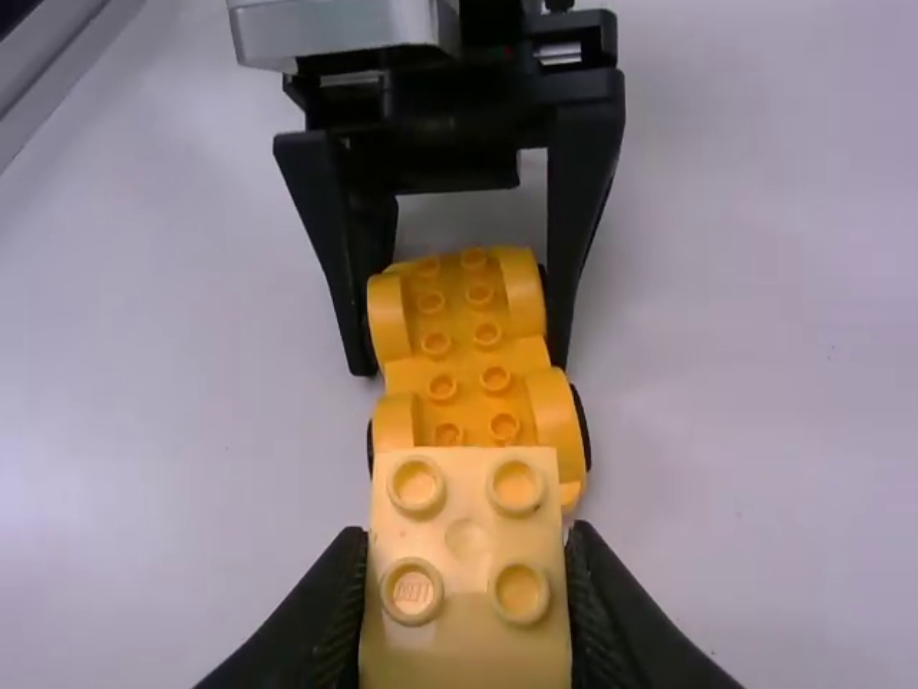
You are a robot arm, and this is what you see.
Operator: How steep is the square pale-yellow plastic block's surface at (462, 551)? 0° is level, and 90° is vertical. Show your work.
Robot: Normal (right, down, forward): x=0.04, y=-0.47, z=-0.88
Up: x=-0.14, y=-0.55, z=-0.82
Result: 12 deg
